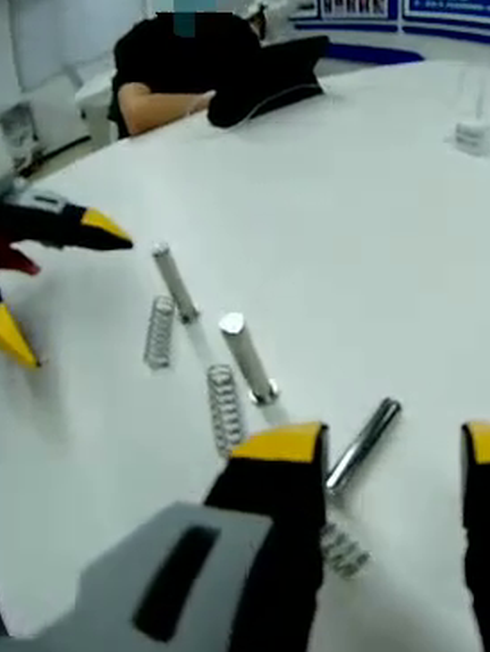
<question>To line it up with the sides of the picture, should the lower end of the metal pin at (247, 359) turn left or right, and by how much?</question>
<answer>turn it 25° left</answer>
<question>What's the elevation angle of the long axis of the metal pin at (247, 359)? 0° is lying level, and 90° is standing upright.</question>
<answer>89°</answer>
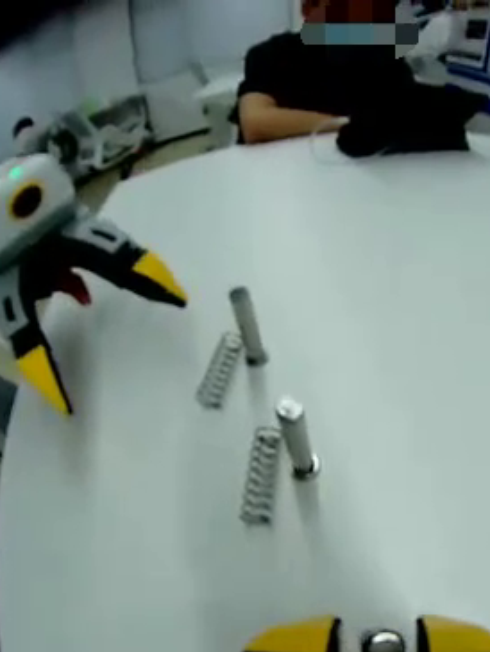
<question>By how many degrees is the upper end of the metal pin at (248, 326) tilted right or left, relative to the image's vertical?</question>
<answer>15° left</answer>
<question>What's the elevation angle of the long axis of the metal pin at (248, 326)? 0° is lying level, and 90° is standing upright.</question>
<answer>89°</answer>
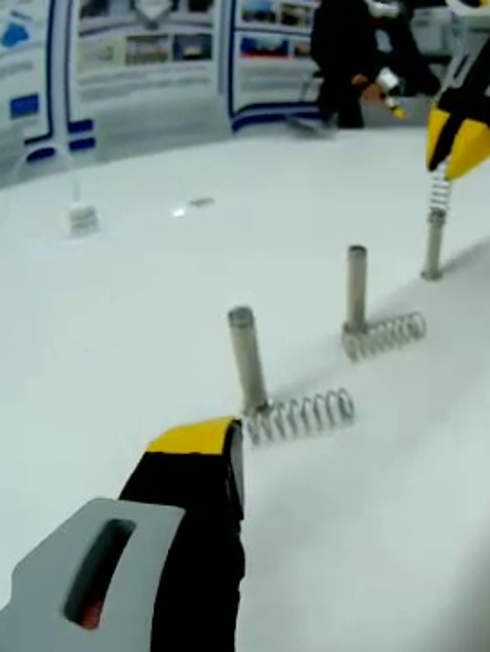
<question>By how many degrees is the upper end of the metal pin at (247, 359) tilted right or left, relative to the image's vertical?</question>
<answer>11° left</answer>
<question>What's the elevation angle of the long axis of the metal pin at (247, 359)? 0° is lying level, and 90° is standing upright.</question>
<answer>90°</answer>
